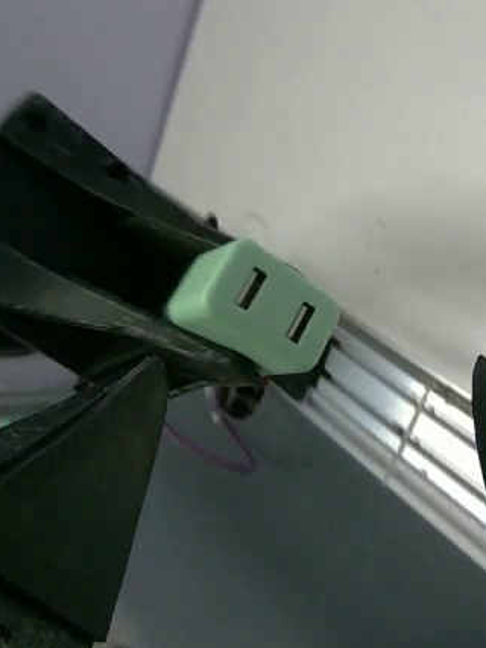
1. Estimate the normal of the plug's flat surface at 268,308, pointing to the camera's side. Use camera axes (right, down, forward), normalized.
(0.32, 0.01, -0.95)
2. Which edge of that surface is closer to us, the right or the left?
left
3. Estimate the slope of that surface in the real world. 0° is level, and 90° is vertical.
71°
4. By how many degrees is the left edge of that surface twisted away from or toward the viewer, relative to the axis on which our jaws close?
28° toward
